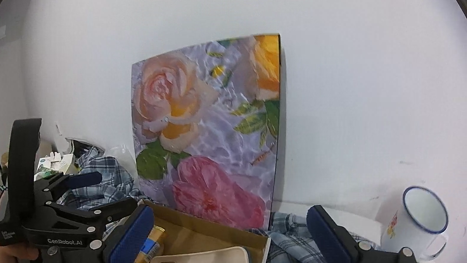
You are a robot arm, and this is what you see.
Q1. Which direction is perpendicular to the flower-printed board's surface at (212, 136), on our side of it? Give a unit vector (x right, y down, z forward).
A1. (-0.40, 0.13, -0.91)

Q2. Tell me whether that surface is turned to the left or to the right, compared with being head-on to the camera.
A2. Left.

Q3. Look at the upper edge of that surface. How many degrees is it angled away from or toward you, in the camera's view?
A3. Toward by 11°.

